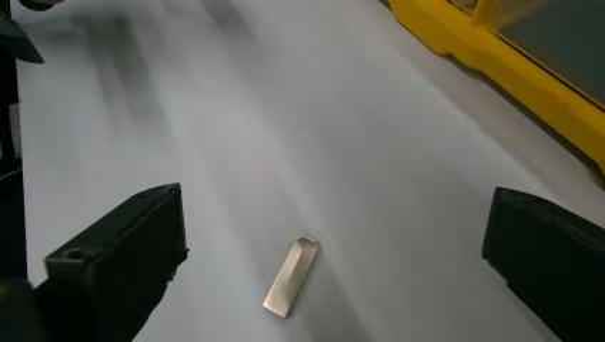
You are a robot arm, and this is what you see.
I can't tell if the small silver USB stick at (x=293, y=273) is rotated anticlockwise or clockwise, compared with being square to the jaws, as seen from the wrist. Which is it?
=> Clockwise.
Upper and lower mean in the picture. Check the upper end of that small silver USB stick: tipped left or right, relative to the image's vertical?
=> Right.
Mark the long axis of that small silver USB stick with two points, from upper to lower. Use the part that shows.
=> (x=311, y=237) and (x=273, y=312)
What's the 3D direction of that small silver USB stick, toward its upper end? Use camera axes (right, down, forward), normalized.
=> (0.45, -0.81, 0.36)
